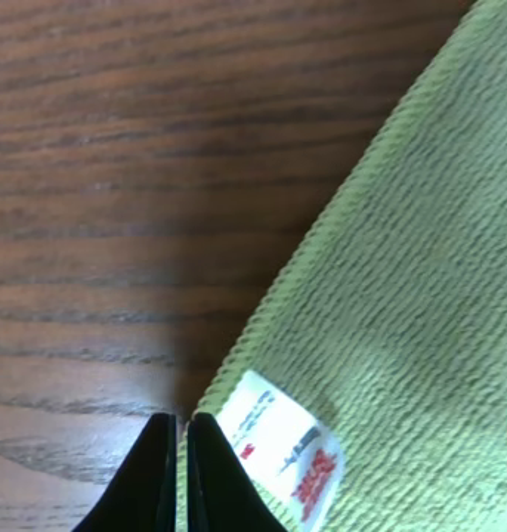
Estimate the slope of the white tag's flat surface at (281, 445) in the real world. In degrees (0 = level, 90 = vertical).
4 degrees
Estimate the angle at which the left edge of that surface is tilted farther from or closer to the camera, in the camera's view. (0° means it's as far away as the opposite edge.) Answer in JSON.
{"direction": "closer", "degrees": 4}
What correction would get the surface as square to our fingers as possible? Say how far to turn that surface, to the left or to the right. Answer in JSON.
{"turn": "right", "degrees": 8}
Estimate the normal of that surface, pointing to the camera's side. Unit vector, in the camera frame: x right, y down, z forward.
x=0.02, y=0.02, z=-1.00
